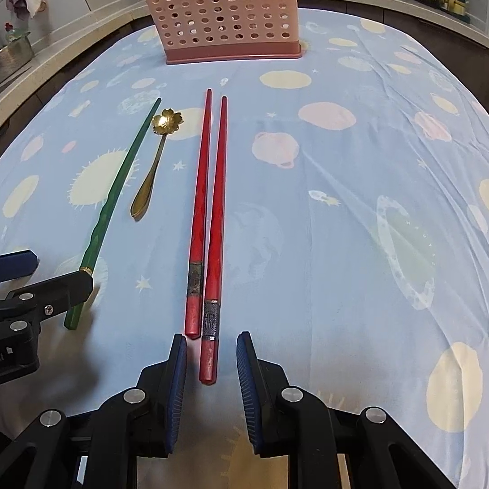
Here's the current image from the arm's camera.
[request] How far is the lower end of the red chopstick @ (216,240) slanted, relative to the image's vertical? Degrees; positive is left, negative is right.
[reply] 4
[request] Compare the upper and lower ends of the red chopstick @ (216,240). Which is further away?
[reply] Upper
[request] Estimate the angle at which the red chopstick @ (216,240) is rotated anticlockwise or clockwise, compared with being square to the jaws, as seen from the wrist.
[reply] Clockwise by 5°
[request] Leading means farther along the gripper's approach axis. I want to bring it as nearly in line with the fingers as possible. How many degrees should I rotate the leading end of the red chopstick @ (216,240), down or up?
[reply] Turn it down by 49°
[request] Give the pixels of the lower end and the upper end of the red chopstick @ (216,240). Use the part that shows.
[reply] (206,384) and (224,96)
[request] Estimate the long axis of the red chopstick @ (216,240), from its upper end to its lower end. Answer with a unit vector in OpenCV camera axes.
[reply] (0.00, 0.84, -0.54)
